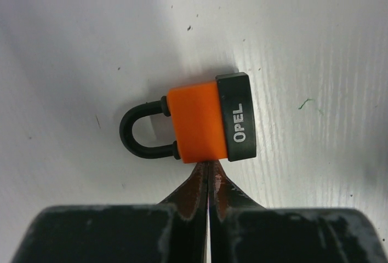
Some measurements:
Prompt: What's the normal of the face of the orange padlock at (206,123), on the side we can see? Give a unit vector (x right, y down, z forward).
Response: x=-0.06, y=0.26, z=-0.96

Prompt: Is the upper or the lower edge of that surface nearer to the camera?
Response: Upper.

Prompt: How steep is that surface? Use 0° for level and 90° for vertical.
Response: 9°.

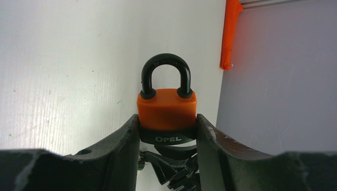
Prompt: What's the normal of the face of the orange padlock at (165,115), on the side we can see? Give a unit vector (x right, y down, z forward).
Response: x=0.02, y=0.38, z=-0.92

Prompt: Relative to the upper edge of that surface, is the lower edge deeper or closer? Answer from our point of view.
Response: Deeper.

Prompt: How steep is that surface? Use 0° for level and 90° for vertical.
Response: 50°.

